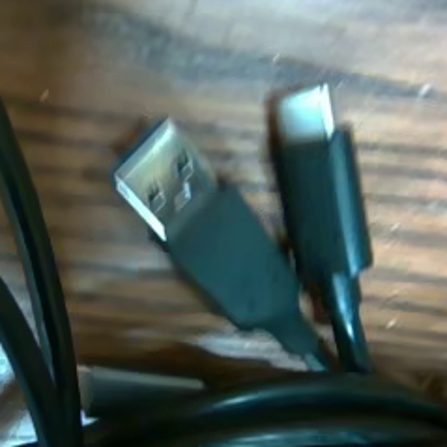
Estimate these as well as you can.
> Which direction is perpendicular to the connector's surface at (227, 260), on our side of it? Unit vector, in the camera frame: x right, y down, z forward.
(0.31, 0.26, -0.91)
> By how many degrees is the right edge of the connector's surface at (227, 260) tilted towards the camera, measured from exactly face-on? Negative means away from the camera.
-19
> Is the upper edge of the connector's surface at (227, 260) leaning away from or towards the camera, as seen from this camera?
Towards
